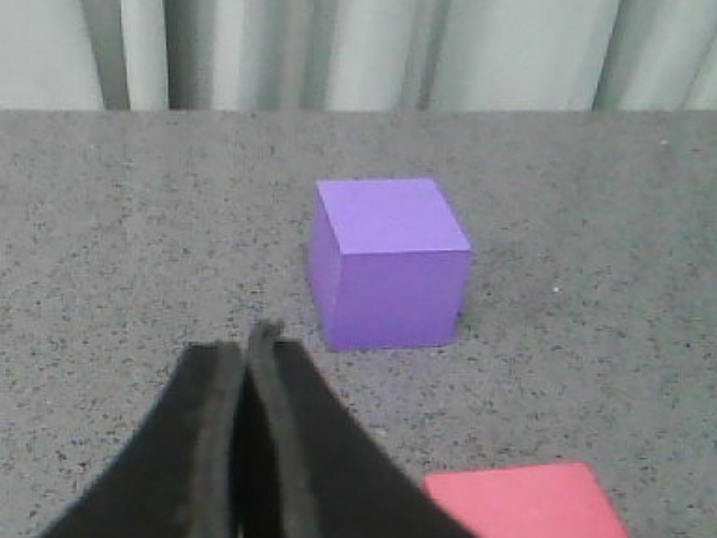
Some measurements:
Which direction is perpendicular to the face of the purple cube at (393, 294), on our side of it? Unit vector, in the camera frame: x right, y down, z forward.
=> x=0.22, y=0.62, z=-0.75
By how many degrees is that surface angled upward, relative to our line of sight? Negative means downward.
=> -41
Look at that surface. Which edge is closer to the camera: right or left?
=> the left edge
